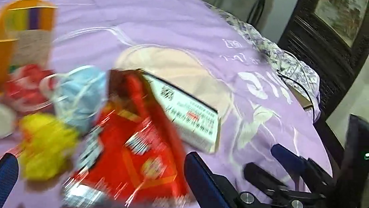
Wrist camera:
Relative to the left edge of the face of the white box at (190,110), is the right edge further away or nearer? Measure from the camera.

further away

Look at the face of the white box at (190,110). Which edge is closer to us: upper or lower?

lower

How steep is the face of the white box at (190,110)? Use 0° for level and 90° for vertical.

11 degrees

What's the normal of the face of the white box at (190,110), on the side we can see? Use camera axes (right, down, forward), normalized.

(0.53, -0.51, -0.67)

